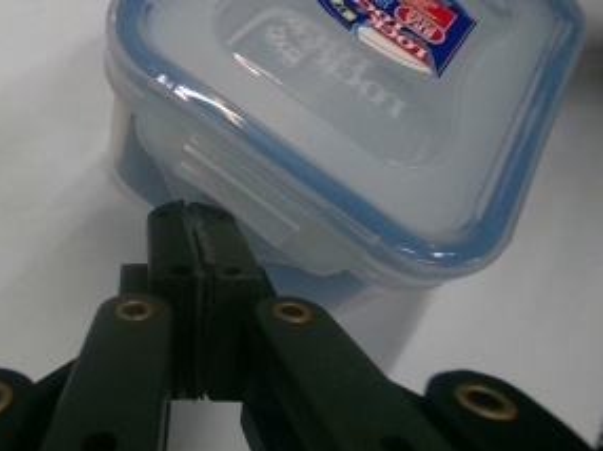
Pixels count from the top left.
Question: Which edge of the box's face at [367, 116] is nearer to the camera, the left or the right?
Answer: Left.

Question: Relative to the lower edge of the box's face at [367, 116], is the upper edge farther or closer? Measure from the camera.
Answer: Farther.

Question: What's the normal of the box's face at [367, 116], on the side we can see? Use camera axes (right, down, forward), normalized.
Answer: [0.41, -0.42, -0.81]

